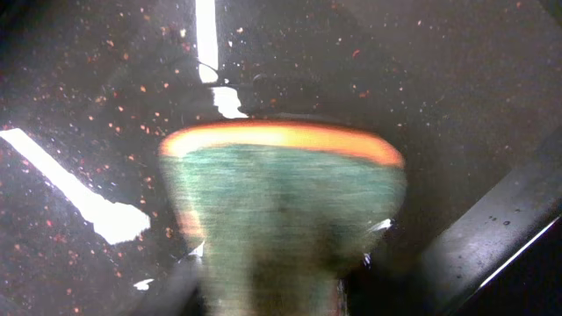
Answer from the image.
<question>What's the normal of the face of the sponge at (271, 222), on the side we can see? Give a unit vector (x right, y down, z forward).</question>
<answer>(0.00, 0.07, -1.00)</answer>
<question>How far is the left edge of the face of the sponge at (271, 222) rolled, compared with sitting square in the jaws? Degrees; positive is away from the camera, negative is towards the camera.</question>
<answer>0</answer>
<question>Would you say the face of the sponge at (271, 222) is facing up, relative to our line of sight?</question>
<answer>Nope.</answer>
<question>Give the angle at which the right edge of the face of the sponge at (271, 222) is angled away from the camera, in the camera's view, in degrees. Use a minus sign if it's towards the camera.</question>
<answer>-2</answer>
